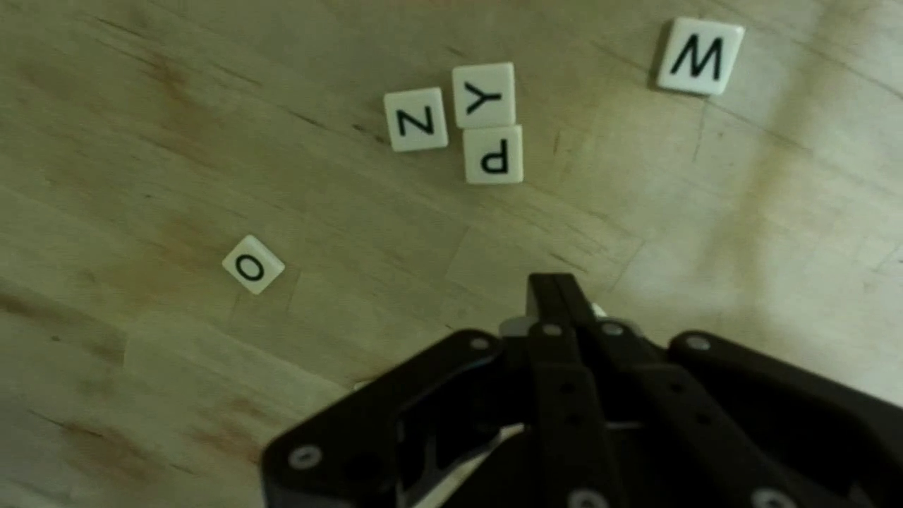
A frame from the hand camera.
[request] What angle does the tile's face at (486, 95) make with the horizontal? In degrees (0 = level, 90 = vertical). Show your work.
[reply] Normal (right, down, forward): (-0.14, 0.41, -0.90)
Up: (-0.16, 0.41, -0.90)
Result: 1 degree
